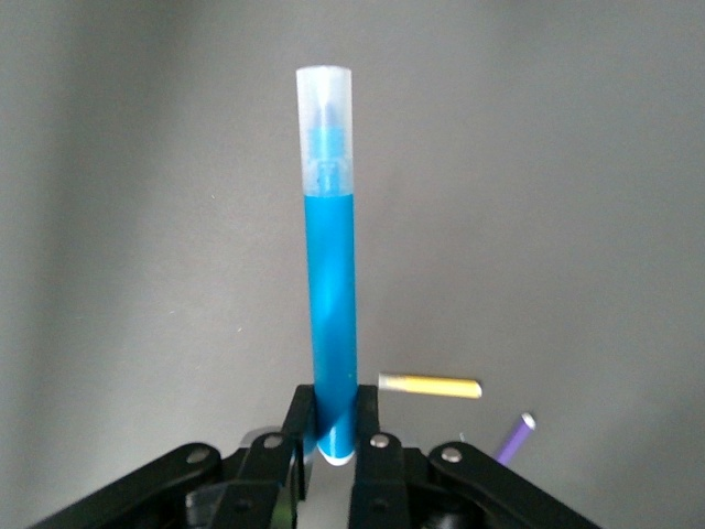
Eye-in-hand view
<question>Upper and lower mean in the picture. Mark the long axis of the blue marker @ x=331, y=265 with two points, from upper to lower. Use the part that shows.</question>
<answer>x=322, y=66 and x=340, y=464</answer>
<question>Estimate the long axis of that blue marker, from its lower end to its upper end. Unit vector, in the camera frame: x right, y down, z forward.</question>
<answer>x=-0.03, y=-0.96, z=-0.29</answer>
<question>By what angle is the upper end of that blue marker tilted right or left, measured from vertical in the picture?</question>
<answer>Left by 3 degrees</answer>
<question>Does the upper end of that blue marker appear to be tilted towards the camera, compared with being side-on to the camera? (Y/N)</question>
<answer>Y</answer>
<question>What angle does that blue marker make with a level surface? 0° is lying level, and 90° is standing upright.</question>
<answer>9 degrees</answer>
